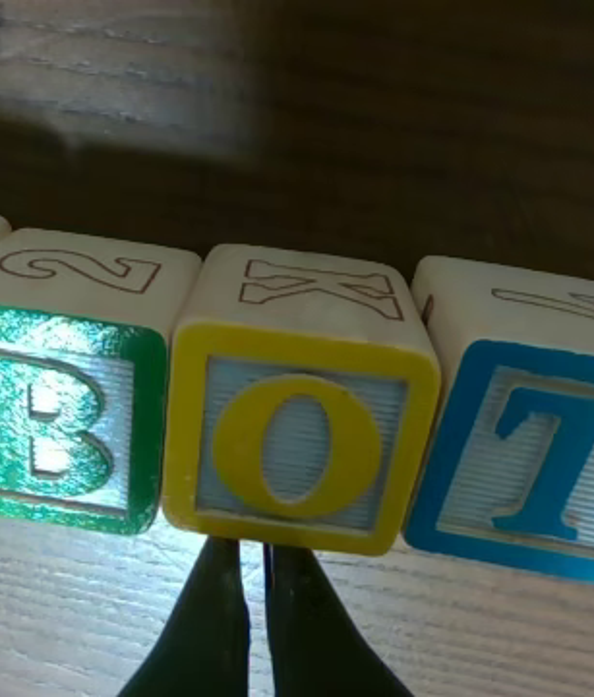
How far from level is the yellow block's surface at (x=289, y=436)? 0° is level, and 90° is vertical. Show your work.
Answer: Normal (right, down, forward): [0.02, 0.40, -0.91]
Up: [-0.01, 0.41, -0.91]
Result: 2 deg.
